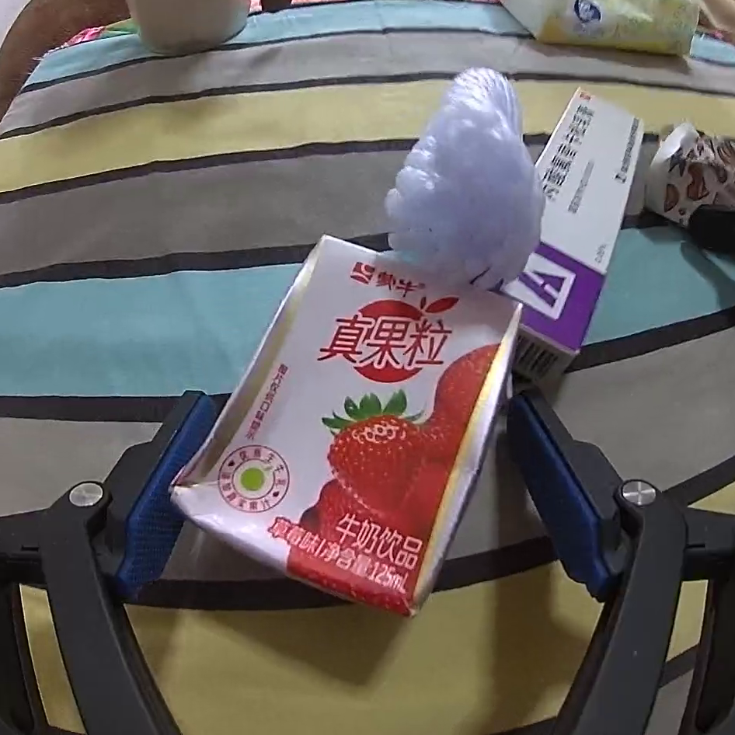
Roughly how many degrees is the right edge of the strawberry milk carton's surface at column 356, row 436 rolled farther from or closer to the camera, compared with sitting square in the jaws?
4 deg closer to the camera.
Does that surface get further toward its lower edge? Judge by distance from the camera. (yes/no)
No.
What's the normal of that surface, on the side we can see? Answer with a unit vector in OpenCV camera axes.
[-0.04, -0.40, -0.91]
